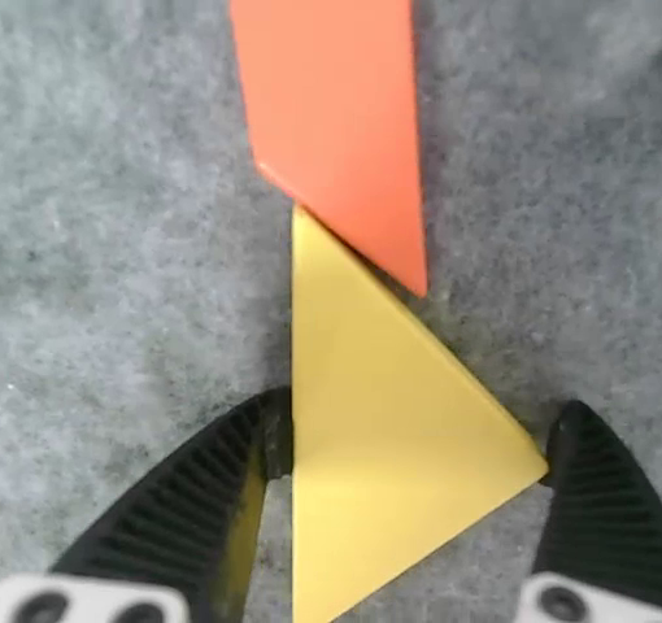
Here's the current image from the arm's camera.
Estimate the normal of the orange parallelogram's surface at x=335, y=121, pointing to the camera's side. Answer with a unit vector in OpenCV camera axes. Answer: (-0.01, 0.41, -0.91)
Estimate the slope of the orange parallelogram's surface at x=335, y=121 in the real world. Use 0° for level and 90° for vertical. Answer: 3 deg.
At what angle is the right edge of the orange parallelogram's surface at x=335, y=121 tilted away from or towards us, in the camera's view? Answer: 0 deg.
